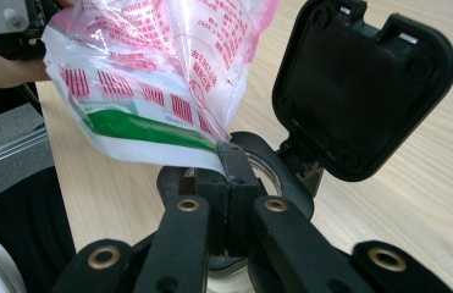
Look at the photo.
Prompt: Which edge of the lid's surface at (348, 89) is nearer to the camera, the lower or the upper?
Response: Upper.

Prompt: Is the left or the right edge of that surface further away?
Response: Left.

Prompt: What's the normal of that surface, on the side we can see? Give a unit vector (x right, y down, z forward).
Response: x=-0.87, y=0.25, z=-0.43

